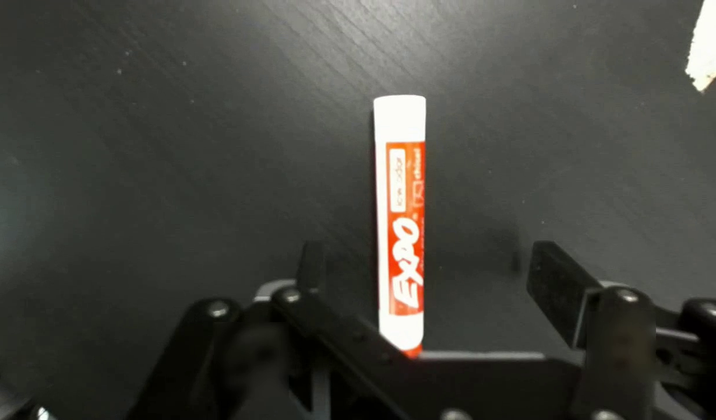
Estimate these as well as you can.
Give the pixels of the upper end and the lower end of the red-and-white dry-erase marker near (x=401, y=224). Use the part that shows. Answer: (x=399, y=95) and (x=402, y=357)
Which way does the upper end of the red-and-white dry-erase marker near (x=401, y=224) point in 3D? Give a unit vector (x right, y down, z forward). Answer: x=-0.02, y=-0.99, z=-0.11
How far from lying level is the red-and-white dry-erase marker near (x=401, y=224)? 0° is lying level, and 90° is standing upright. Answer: 1 degree
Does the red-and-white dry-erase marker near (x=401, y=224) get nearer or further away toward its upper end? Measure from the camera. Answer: Nearer
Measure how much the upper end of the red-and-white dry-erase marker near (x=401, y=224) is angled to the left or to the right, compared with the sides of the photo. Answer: Left by 1 degree
